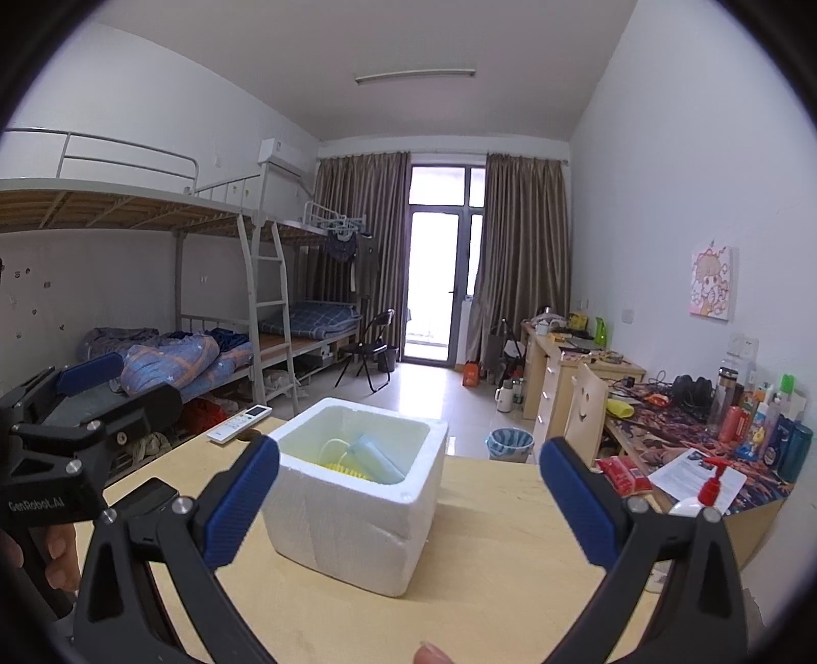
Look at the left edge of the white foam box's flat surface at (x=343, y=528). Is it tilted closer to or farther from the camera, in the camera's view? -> Farther
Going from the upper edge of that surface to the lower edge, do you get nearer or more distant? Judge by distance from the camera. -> More distant
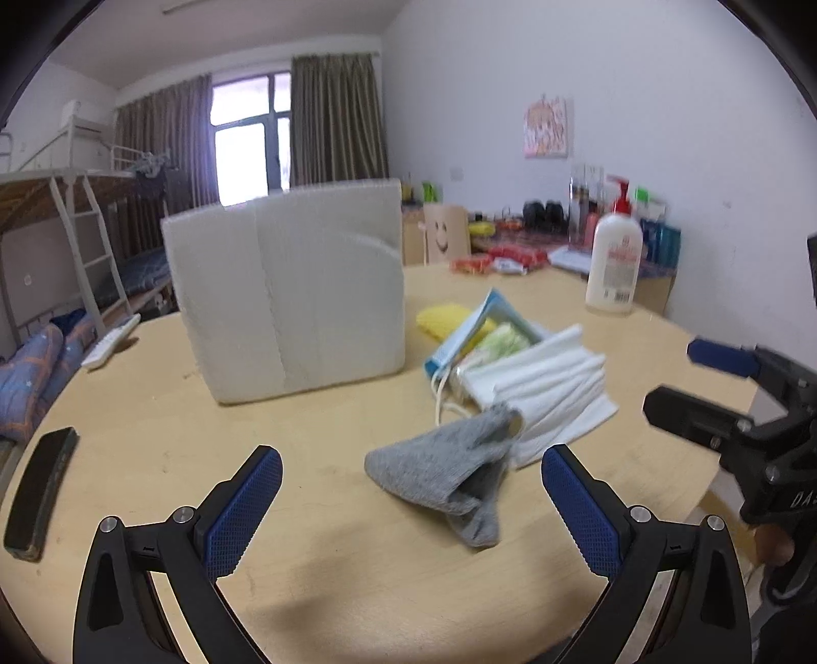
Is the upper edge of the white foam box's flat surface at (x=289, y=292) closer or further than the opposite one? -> Closer
